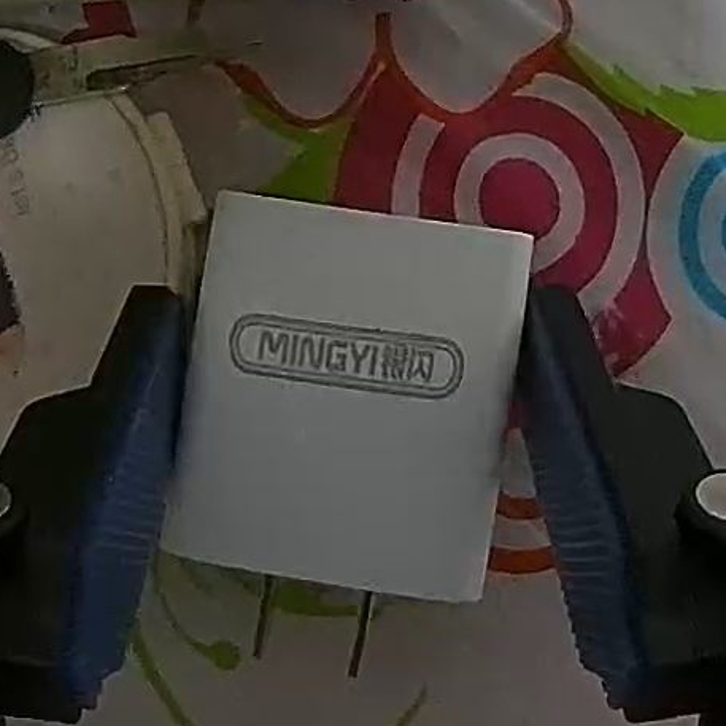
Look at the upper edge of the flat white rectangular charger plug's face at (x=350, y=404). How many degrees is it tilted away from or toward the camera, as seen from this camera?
Toward by 7 deg
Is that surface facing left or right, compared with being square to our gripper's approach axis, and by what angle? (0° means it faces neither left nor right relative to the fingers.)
Left by 7 deg
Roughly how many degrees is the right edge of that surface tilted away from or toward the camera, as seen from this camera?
Toward by 6 deg
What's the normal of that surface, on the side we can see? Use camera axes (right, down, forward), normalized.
(-0.09, 0.08, -0.99)
